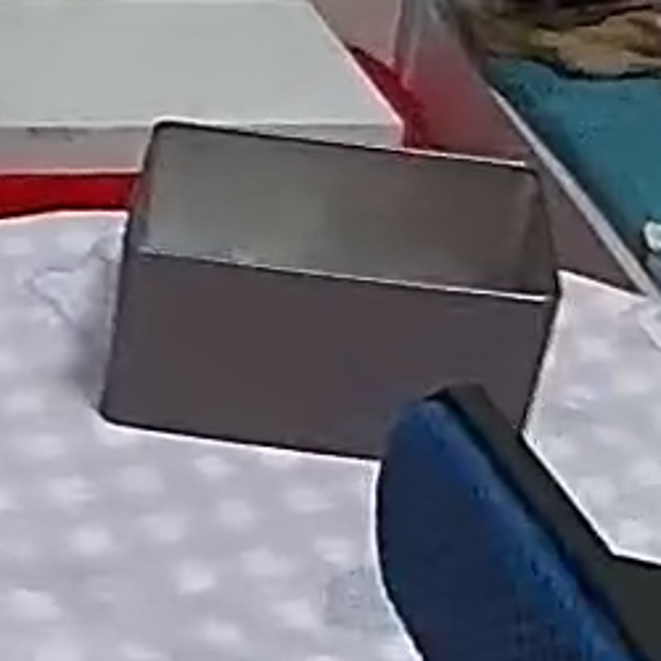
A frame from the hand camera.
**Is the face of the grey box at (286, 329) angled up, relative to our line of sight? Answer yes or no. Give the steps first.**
Normal (right, down, forward): (-0.02, 0.53, -0.85)
Result: No

